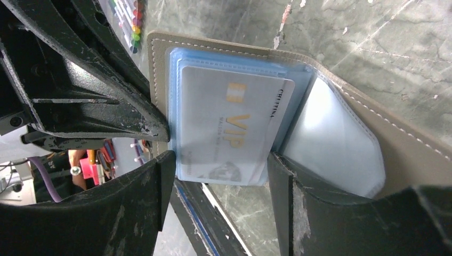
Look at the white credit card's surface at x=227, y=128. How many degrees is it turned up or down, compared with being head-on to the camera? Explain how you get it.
Normal (right, down, forward): x=-0.04, y=0.63, z=-0.77
Result: Down by 39°
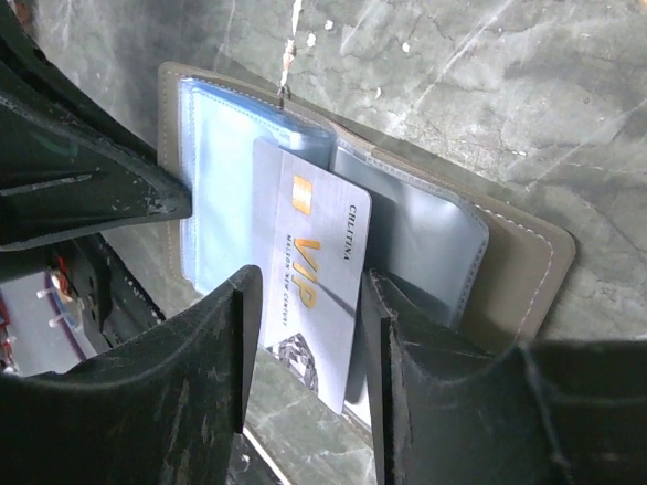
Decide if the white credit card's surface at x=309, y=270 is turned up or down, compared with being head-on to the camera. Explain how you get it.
Normal (right, down, forward): x=-0.70, y=0.27, z=-0.66
Result: Down
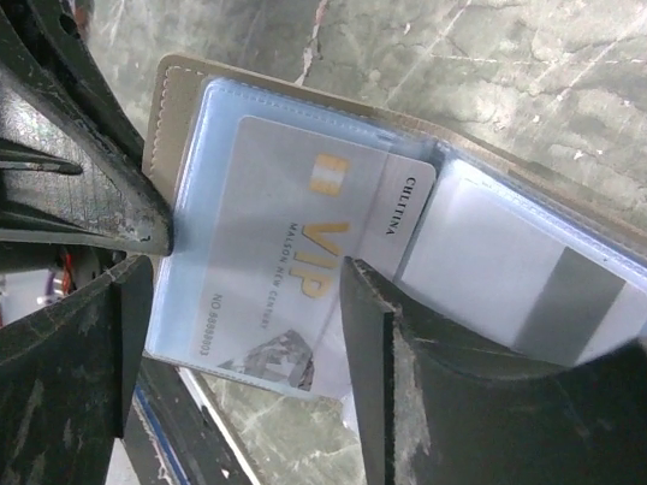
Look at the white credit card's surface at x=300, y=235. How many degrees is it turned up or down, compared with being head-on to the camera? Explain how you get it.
Normal (right, down, forward): x=-0.10, y=0.47, z=-0.88
Result: Down by 27°
